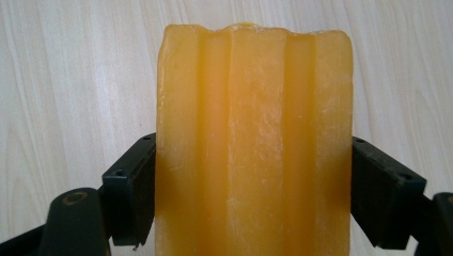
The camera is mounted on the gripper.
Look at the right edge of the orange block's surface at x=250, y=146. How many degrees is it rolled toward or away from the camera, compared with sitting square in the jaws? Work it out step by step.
Normal (right, down, forward): (-0.01, 0.00, -1.00)
Line between the fingertips: (1.00, 0.01, 0.01)
Result: 1° toward the camera
